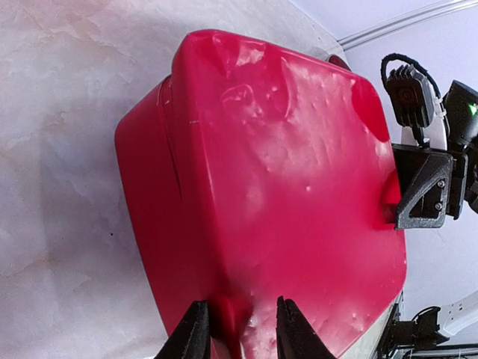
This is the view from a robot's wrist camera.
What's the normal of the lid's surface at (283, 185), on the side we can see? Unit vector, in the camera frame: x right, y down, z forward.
x=0.59, y=-0.14, z=-0.80
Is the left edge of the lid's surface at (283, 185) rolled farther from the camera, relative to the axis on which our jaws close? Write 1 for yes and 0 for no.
0
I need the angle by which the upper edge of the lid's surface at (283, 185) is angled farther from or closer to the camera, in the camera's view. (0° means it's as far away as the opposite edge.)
10° farther from the camera
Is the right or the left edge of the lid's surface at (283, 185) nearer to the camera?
the left edge
